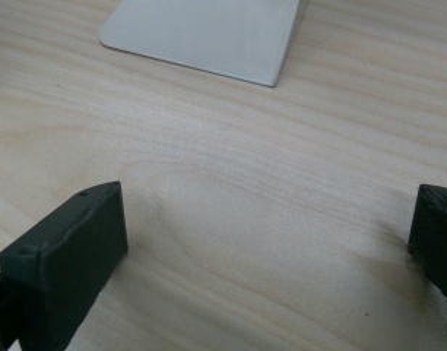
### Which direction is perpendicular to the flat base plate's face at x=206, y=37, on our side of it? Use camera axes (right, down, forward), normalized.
(-0.07, -0.44, -0.89)

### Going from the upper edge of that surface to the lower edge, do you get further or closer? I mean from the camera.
Closer

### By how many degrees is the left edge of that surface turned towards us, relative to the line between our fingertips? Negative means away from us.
-2

